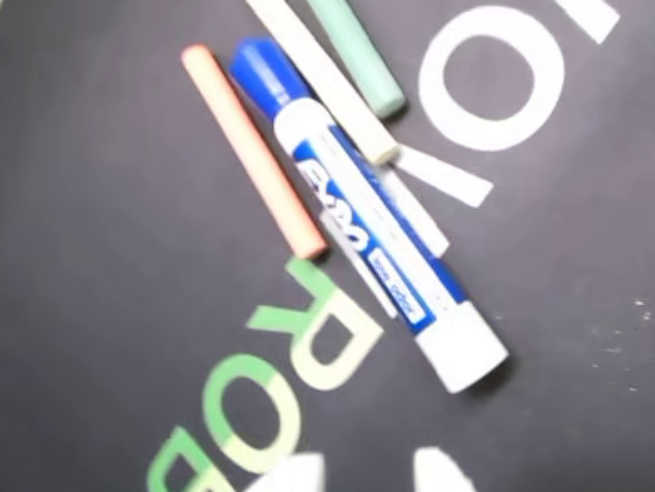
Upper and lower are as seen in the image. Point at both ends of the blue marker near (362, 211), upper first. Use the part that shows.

(241, 43) and (483, 377)

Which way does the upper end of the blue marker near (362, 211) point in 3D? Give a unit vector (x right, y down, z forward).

[-0.55, -0.79, 0.26]

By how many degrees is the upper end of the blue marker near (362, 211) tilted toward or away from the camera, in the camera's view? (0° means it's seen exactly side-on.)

18 degrees away.

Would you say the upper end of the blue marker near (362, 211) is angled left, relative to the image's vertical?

Yes.

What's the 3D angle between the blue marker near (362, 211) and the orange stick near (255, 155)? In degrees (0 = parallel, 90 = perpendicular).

5 degrees.

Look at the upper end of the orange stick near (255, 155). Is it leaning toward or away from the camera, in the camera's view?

Away.

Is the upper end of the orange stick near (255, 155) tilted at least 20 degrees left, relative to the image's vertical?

Yes.

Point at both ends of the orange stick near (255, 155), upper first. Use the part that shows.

(190, 46) and (315, 256)

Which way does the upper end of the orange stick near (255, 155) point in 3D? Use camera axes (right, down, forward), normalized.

[-0.50, -0.84, 0.20]

